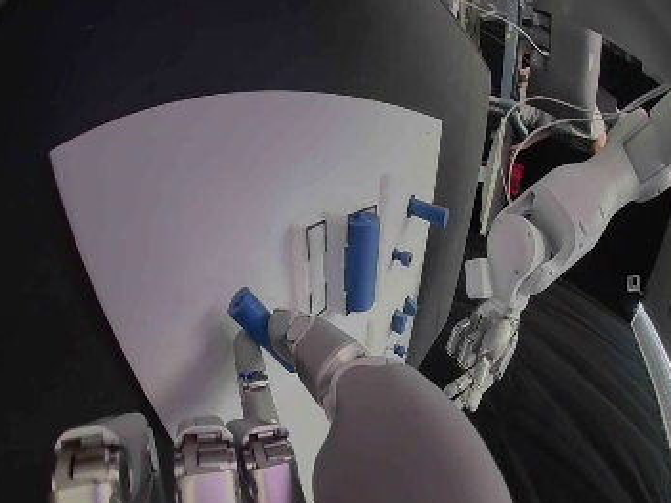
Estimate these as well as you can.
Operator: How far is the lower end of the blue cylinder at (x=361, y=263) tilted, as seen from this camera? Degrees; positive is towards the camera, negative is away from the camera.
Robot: -25
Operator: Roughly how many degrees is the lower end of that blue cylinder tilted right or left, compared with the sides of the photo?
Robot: left by 4°
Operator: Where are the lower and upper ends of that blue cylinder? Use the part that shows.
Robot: (x=357, y=313) and (x=365, y=212)
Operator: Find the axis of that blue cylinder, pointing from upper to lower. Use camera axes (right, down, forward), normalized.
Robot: x=-0.03, y=0.92, z=0.38
